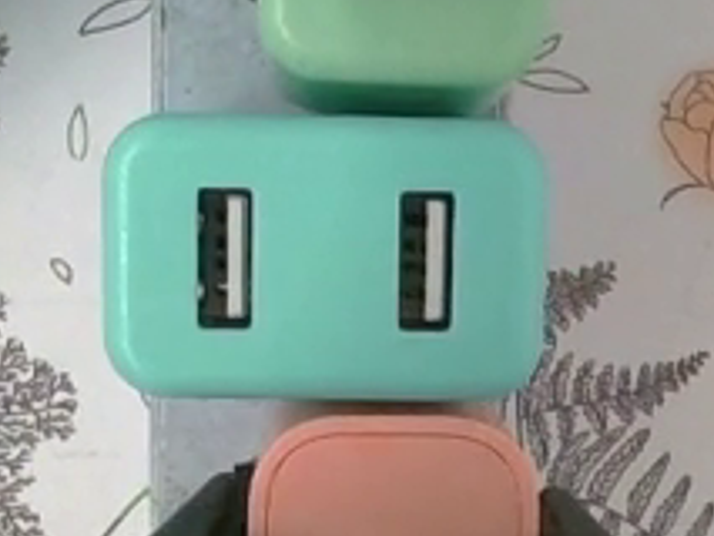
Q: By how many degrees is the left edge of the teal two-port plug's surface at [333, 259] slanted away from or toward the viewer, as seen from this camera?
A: 0°
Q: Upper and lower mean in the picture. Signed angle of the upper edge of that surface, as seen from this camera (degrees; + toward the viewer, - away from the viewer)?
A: 3
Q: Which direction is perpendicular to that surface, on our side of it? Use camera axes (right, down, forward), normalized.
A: (0.03, 0.06, -1.00)
